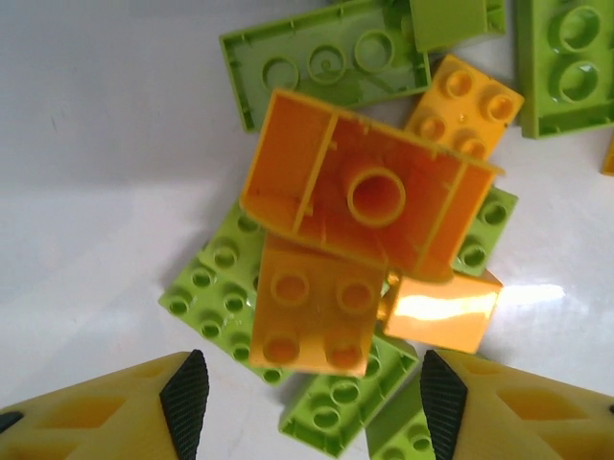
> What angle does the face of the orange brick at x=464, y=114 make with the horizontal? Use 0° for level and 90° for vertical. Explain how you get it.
Normal (right, down, forward): (0.02, 0.26, -0.97)
Up: (-0.02, 0.30, -0.95)
Result: 3°
